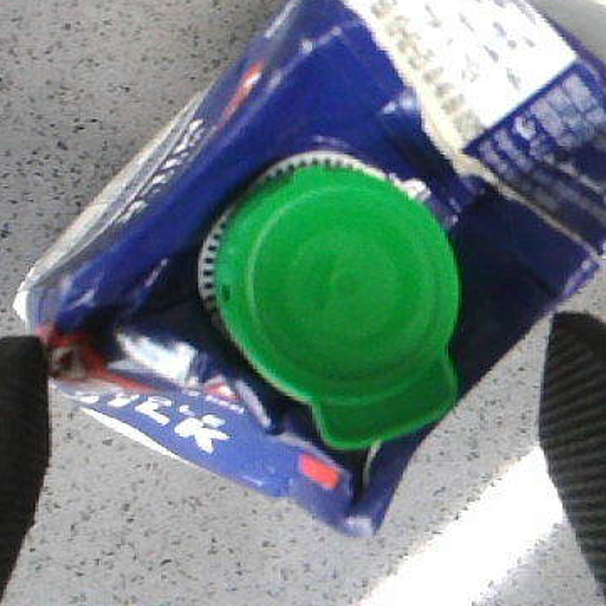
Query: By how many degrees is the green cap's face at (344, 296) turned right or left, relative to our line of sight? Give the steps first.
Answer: Normal (right, down, forward): (0.19, 0.01, -0.98)
Result: 14° right.
